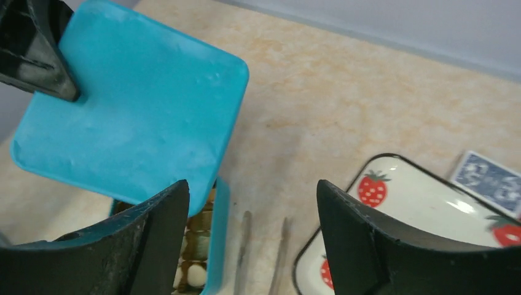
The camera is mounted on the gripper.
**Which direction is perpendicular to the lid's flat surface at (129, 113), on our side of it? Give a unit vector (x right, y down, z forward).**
[0.25, -0.05, -0.97]

